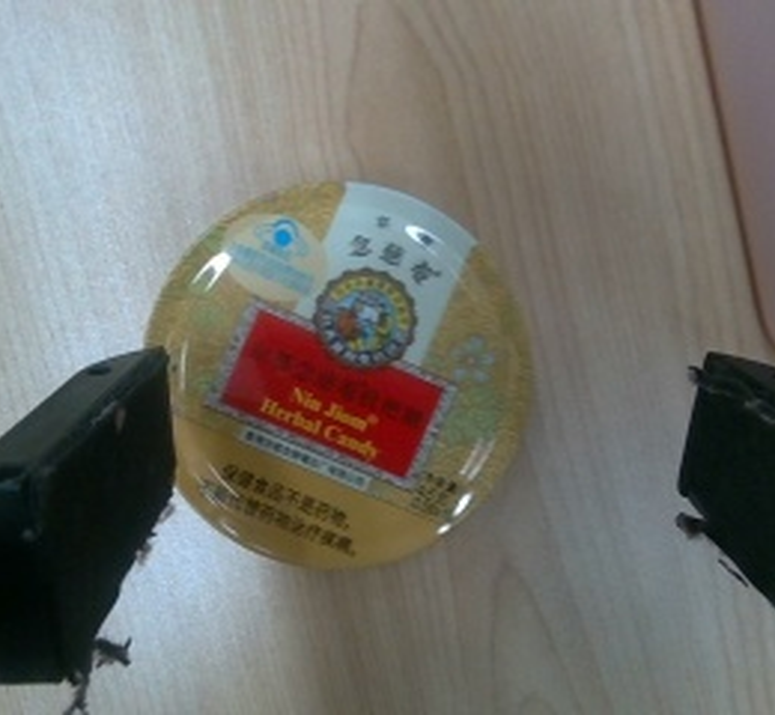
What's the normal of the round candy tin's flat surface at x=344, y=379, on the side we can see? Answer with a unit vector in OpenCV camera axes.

[0.10, 0.05, -0.99]

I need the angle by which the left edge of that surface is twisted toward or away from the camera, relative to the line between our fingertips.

Toward by 3 degrees

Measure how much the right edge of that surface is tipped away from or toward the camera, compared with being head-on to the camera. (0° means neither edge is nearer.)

Away by 2 degrees

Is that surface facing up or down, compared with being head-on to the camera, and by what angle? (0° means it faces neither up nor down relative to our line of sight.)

Down by 5 degrees

